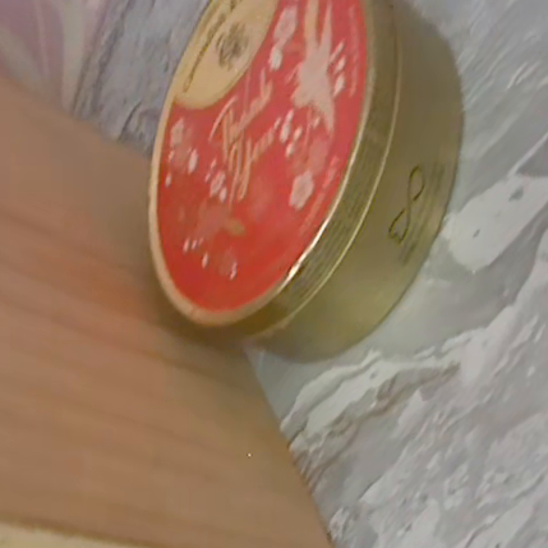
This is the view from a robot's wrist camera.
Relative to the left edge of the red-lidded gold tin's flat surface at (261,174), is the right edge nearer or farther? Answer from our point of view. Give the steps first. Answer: Normal (right, down, forward): (-0.70, -0.32, -0.64)
Result: nearer
